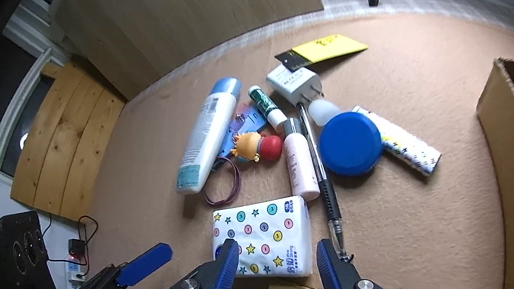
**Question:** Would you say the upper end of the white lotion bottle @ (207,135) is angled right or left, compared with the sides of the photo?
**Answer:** Right.

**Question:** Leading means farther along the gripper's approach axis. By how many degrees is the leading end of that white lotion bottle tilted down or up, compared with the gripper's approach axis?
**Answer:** Up by 57 deg.

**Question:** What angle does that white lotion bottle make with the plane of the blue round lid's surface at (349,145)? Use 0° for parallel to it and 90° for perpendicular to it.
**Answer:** 19 deg.

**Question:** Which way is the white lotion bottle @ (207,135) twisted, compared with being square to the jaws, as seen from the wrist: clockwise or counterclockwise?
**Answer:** Clockwise.

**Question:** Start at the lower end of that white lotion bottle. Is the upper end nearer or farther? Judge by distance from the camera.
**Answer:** Farther.

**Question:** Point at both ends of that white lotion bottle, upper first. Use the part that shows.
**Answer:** (233,77) and (186,194)

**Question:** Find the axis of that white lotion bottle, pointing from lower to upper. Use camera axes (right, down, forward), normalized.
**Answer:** (0.23, -0.85, 0.48)

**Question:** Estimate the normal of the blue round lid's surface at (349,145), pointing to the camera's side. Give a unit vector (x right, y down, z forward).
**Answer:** (-0.64, -0.21, -0.74)

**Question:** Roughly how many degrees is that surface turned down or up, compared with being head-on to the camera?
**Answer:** Up by 14 deg.

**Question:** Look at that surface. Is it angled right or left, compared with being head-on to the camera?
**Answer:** Left.

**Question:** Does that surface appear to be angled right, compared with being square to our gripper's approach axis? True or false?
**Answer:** False.

